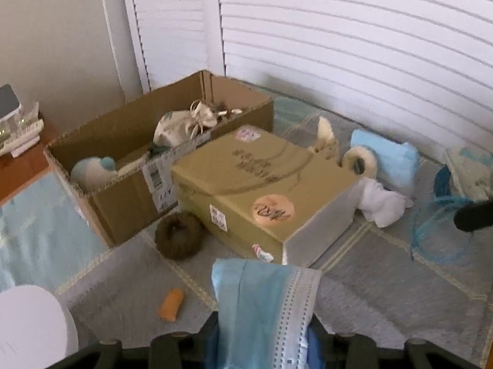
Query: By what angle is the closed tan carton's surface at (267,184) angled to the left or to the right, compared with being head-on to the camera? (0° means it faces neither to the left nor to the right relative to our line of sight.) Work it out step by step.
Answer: Normal (right, down, forward): [-0.06, -0.75, -0.65]
Result: 1 degree left
